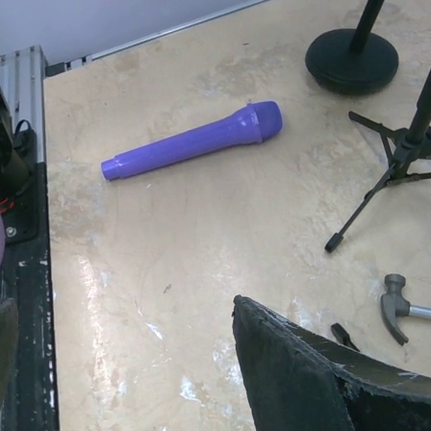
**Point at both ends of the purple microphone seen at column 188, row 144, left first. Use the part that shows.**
column 102, row 172 and column 280, row 114

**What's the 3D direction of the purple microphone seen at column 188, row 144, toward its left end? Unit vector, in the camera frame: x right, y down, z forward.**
x=-0.96, y=0.27, z=0.04

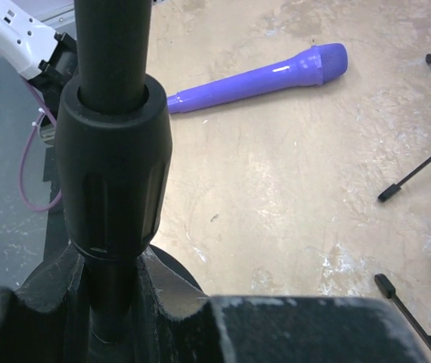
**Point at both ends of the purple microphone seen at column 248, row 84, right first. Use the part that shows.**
column 347, row 58 and column 167, row 106

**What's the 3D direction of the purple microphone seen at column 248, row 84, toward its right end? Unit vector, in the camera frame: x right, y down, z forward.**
x=0.97, y=-0.15, z=-0.17

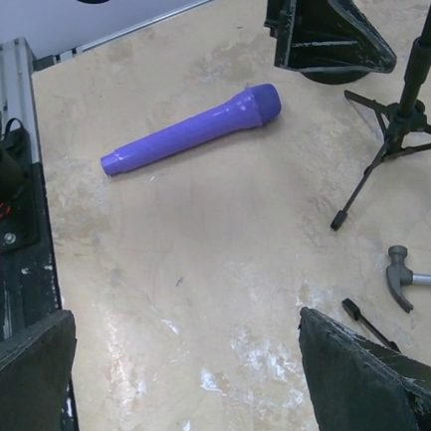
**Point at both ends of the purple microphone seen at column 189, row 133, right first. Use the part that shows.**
column 278, row 96 and column 103, row 168

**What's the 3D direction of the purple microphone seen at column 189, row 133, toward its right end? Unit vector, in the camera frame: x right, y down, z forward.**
x=0.93, y=-0.35, z=-0.08

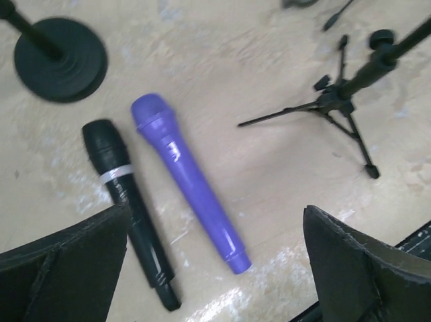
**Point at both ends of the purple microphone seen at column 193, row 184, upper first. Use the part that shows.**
column 141, row 96 and column 244, row 271

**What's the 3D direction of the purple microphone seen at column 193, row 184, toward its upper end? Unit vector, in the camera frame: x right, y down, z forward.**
x=-0.50, y=-0.86, z=0.00

